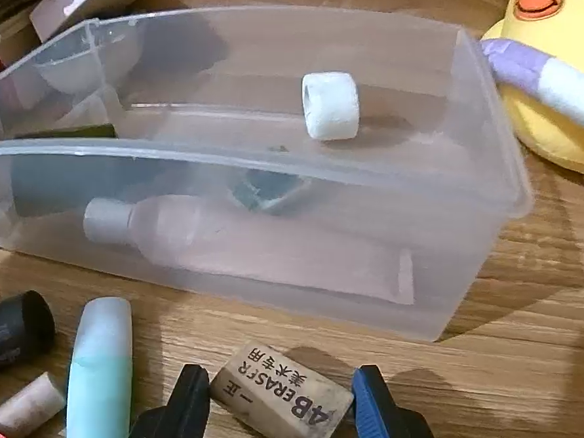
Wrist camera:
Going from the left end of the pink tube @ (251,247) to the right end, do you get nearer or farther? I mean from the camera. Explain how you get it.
Ends: right (417,284); left (84,213)
Axis, left to right (right, down, forward): x=0.97, y=0.19, z=-0.15
Result: Nearer
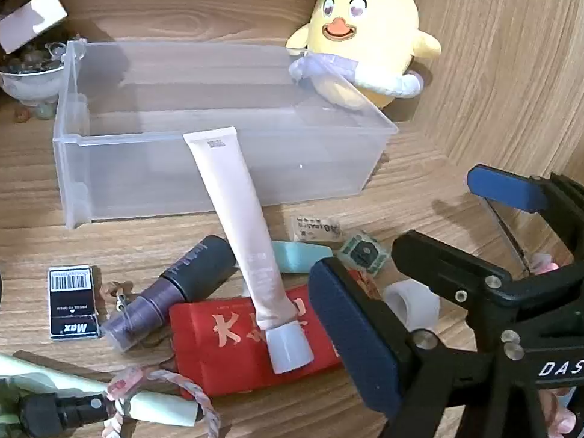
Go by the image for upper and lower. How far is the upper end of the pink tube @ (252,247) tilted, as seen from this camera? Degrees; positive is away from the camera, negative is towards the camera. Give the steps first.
Ends: upper (205,125); lower (293,369)
Axis, lower to upper (right, down, forward): x=-0.39, y=-0.89, z=0.26
Result: 15
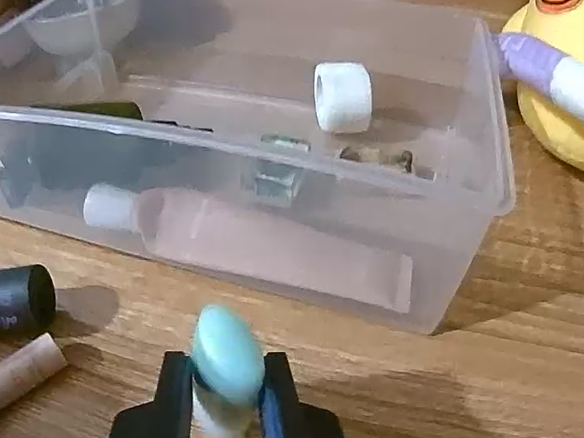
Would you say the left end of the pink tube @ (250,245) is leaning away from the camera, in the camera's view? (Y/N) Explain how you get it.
Ends: left (85,200); right (414,291)
Axis, right to left (right, down, forward): x=-0.96, y=-0.25, z=0.13
Result: Y
